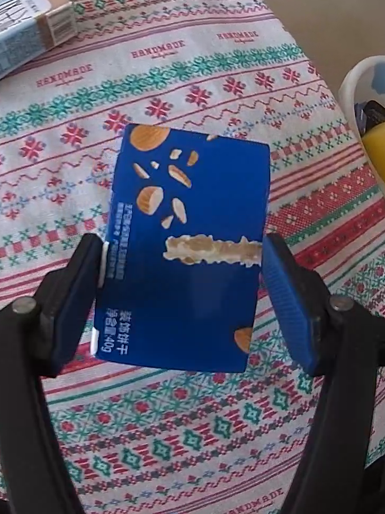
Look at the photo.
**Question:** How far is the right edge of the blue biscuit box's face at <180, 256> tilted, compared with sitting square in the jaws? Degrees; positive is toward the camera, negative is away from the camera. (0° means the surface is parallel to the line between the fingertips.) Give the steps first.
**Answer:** Normal (right, down, forward): (0.12, 0.01, -0.99)
Line between the fingertips: (1.00, 0.00, 0.05)
Result: -4

